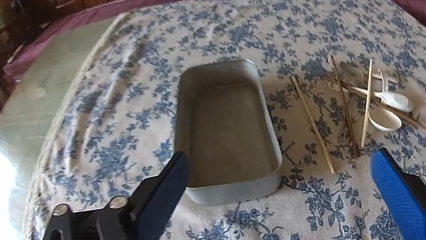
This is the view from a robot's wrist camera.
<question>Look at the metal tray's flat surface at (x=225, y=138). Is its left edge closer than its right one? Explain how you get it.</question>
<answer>Normal (right, down, forward): x=-0.19, y=-0.63, z=-0.75
Result: nope</answer>
